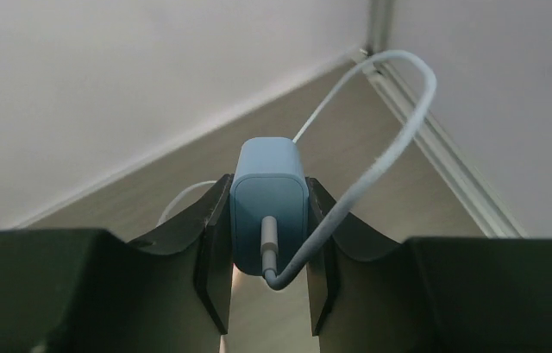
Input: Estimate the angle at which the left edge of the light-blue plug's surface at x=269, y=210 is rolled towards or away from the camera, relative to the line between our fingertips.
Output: 1° away
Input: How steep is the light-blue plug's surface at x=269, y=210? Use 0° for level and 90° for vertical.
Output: 38°
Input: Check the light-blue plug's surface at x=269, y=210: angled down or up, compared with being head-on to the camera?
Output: down
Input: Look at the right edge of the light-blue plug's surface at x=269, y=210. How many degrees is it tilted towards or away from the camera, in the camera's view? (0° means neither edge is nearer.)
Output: 2° towards
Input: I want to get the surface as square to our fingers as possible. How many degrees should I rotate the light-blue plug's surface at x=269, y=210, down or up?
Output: turn it 38° down
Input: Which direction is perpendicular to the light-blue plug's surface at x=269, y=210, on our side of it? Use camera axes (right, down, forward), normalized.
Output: (-0.01, 0.30, -0.95)
